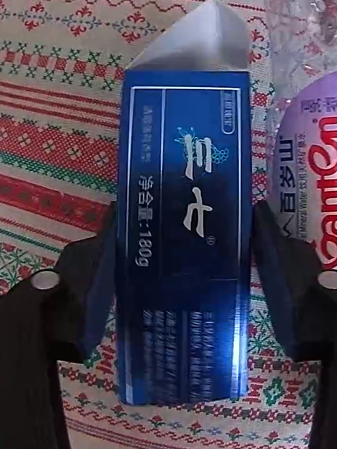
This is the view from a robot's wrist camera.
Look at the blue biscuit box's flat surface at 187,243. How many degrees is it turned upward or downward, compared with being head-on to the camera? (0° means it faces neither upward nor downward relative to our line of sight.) downward by 6 degrees
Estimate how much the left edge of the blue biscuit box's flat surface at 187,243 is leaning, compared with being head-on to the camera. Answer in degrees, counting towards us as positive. -1
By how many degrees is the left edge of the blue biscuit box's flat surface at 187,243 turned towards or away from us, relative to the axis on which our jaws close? away from us by 1 degree
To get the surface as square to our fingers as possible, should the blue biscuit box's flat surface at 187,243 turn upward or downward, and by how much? turn it downward by 28 degrees
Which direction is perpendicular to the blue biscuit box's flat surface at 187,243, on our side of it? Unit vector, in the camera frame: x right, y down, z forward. (-0.07, 0.05, -1.00)
